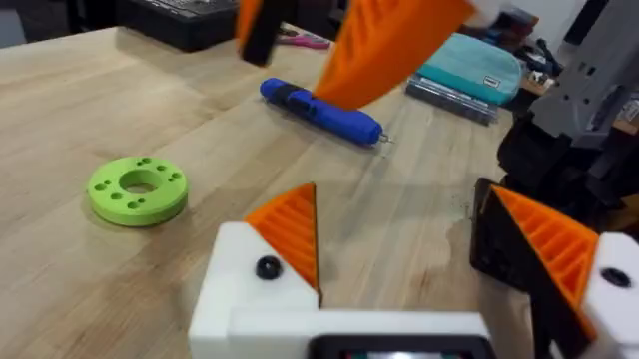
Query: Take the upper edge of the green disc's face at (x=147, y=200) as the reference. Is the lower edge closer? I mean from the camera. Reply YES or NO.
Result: YES
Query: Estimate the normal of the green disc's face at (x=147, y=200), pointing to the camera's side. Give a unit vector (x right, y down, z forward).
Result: x=0.24, y=-0.76, z=-0.60
